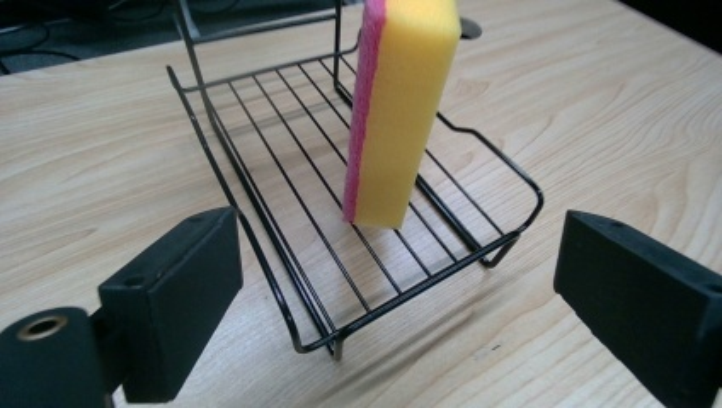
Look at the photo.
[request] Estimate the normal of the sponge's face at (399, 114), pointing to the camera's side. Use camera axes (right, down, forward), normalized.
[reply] [-0.04, 0.78, -0.63]
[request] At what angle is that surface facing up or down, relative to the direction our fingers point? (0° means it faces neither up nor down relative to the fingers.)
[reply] down by 33°
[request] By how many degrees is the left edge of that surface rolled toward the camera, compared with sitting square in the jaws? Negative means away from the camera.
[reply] -2
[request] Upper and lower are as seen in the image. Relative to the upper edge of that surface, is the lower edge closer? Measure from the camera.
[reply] nope
